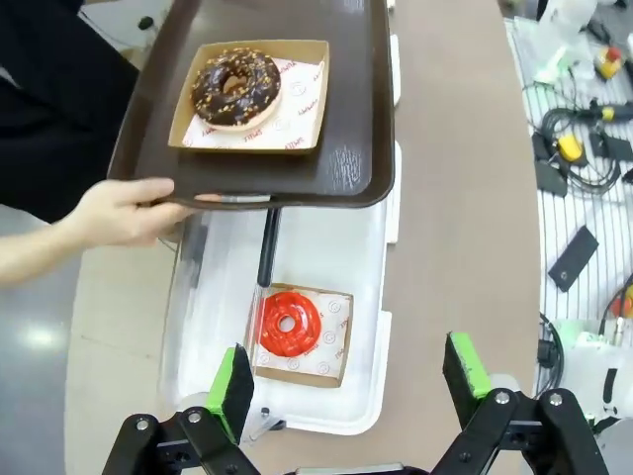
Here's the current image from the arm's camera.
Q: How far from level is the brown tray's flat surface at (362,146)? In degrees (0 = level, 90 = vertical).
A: 3 degrees
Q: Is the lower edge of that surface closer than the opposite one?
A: yes
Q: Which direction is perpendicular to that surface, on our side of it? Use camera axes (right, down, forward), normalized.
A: (-0.13, -0.22, -0.97)
